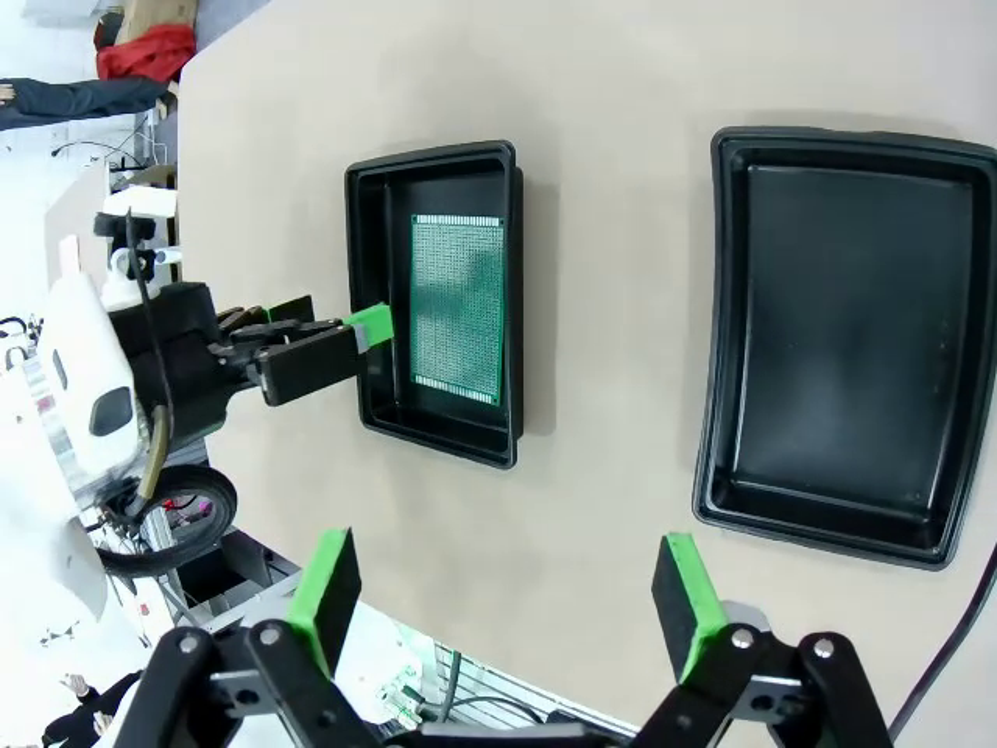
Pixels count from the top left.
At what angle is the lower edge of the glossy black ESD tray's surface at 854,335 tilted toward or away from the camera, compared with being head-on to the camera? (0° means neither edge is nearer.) 8° away
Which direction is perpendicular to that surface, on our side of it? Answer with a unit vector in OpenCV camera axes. [-0.57, 0.20, -0.80]
